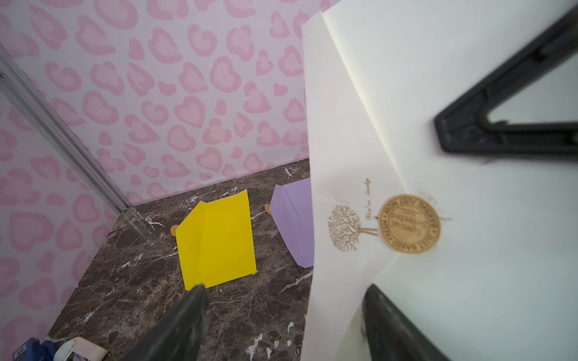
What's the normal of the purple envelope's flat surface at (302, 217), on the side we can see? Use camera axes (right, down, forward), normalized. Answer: [-0.13, -0.77, -0.62]
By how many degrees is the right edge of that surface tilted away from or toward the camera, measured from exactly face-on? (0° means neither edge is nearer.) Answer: 7 degrees toward the camera
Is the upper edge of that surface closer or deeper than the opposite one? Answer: Deeper
